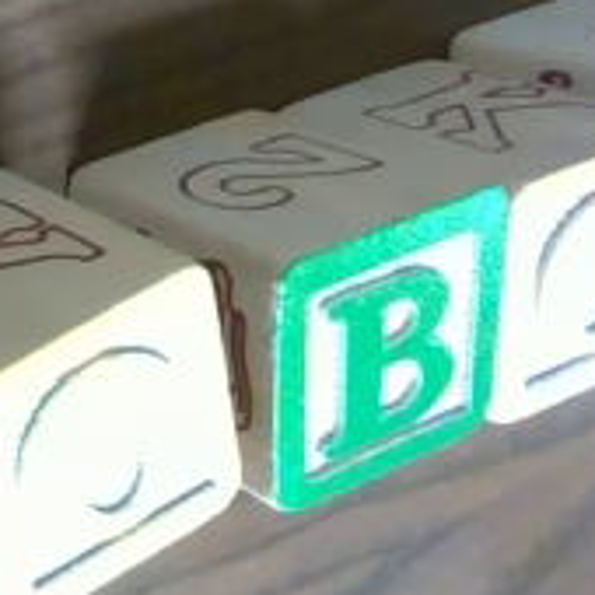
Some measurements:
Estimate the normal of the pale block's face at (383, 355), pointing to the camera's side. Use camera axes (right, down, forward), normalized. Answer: x=0.73, y=0.36, z=-0.59
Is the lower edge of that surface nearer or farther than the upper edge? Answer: Farther
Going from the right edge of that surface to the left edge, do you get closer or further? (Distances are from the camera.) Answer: Closer
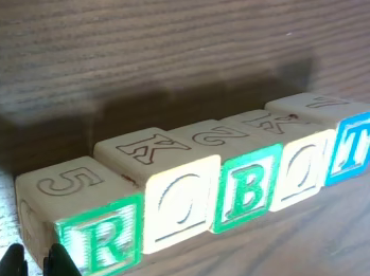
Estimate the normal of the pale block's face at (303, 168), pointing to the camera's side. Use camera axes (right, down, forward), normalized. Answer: x=0.69, y=0.31, z=-0.65
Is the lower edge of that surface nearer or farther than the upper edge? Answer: Farther
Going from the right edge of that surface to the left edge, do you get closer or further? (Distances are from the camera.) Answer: Closer
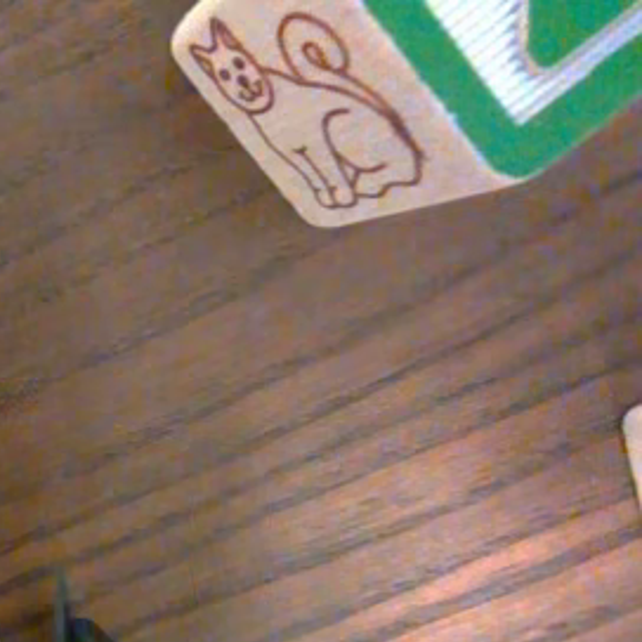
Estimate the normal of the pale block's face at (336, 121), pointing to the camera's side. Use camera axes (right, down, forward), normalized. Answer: x=-0.69, y=0.63, z=-0.36
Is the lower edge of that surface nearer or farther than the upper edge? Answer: Farther
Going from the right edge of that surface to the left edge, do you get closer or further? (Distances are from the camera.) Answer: Further
